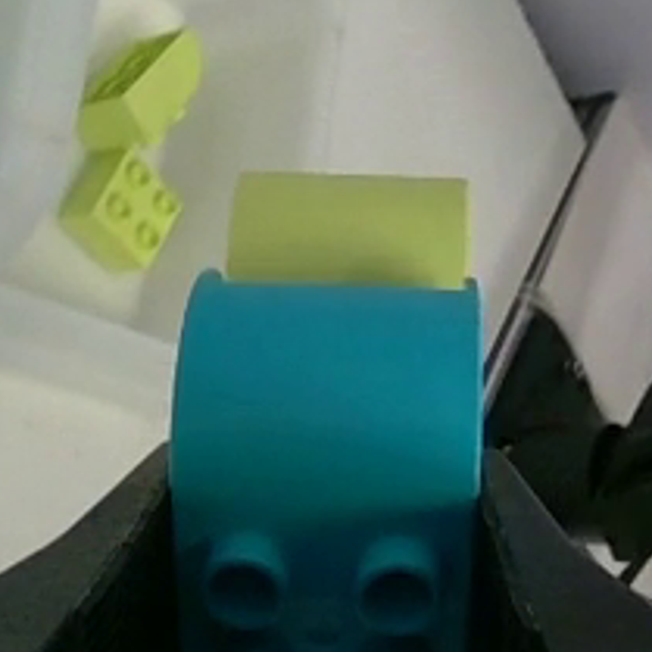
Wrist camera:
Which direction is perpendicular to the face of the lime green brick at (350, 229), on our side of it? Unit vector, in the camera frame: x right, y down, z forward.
[-0.03, -0.56, -0.83]
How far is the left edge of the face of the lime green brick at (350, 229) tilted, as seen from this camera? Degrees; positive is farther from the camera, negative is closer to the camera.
1
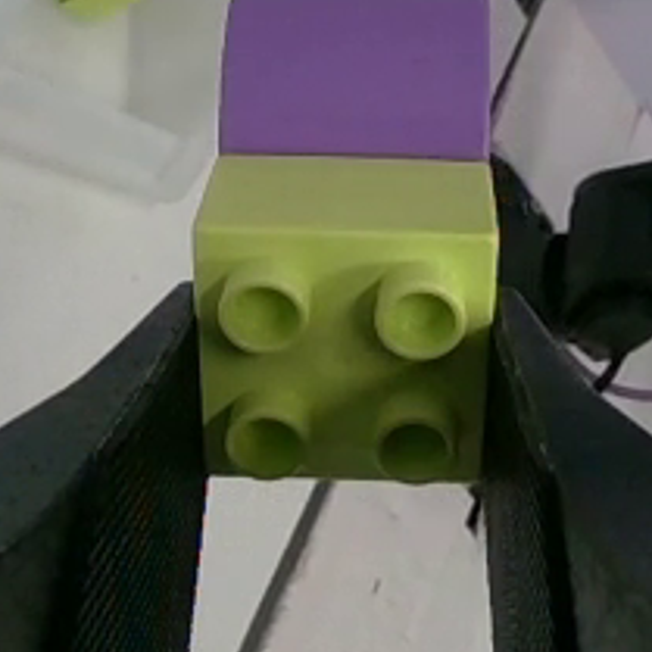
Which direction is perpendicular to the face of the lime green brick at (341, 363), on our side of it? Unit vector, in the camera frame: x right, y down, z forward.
[-0.03, 0.53, -0.85]
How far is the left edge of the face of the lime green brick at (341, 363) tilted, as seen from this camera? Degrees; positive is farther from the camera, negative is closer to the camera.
1
